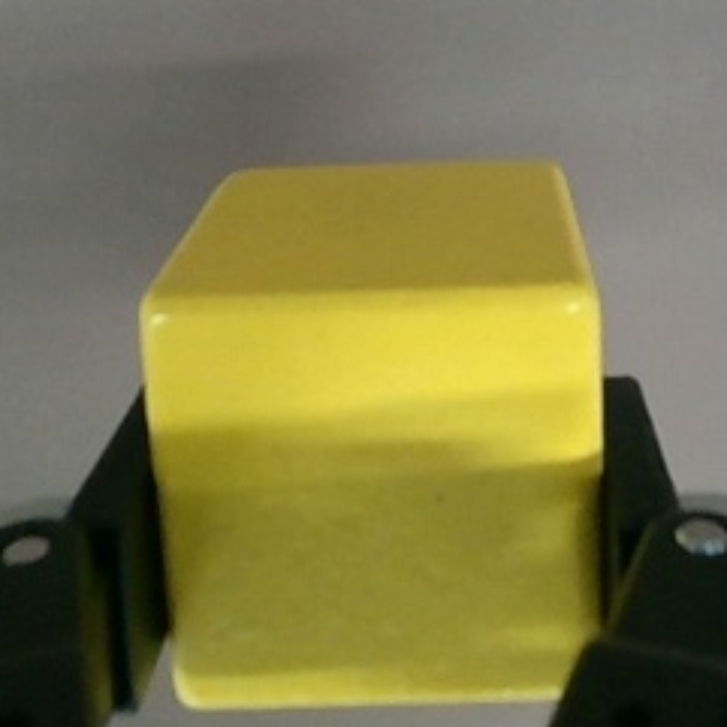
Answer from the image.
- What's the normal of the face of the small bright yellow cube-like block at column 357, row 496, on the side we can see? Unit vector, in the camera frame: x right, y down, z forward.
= x=-0.11, y=0.41, z=-0.91
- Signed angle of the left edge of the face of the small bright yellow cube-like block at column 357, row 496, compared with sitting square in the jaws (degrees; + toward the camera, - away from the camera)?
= -2
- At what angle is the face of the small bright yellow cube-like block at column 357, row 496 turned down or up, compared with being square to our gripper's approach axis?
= Down by 1°
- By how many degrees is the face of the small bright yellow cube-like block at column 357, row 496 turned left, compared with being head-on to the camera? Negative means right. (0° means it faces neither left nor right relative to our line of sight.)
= 7
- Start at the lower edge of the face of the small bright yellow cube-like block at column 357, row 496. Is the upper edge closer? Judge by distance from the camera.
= Yes
